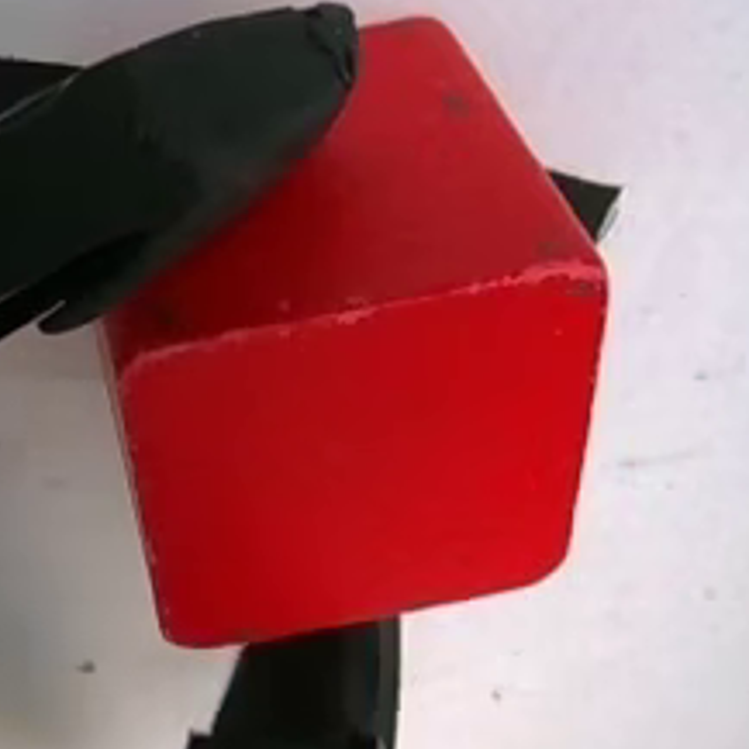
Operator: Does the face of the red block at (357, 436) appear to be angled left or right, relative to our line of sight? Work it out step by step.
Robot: Normal (right, down, forward): x=0.30, y=0.58, z=-0.76
Result: Right.
